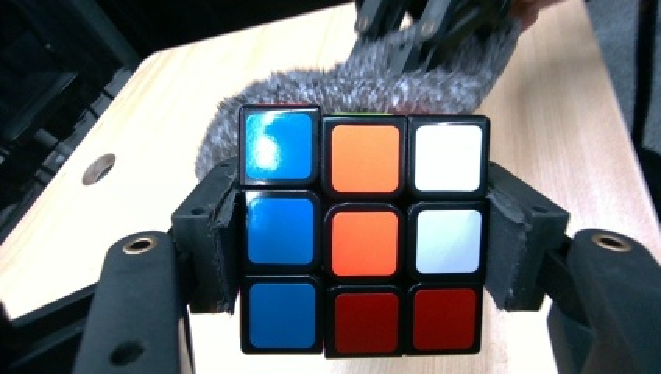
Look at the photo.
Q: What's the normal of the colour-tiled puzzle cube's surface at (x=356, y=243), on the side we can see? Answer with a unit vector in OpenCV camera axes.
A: x=0.01, y=0.03, z=-1.00
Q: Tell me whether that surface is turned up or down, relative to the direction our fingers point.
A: Up
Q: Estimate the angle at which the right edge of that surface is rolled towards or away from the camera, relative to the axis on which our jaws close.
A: 1° away from the camera
